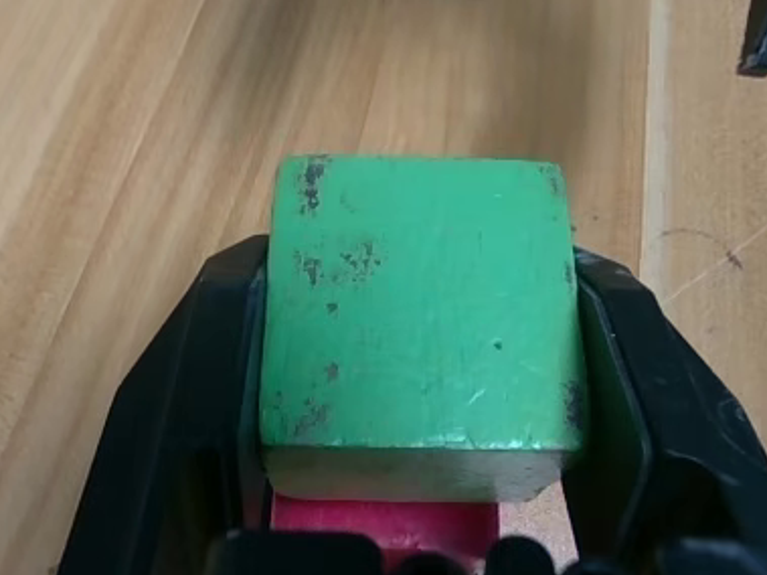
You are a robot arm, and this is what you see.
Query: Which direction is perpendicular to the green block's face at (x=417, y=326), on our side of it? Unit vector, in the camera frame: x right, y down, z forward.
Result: x=0.06, y=-0.40, z=-0.91
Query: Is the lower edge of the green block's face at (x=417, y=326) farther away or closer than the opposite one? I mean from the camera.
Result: Closer.
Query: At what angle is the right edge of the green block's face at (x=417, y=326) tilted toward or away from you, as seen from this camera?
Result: Away from me by 6°.
